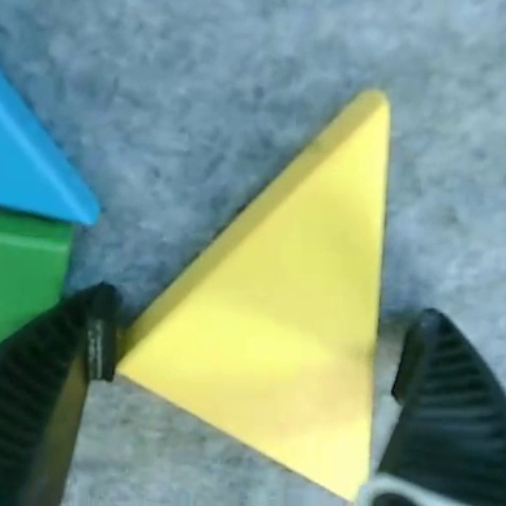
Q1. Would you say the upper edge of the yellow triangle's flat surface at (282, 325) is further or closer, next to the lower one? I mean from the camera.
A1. closer

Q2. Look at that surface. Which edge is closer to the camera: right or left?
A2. left

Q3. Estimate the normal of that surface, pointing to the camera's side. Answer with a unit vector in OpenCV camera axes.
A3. [0.14, 0.57, -0.81]

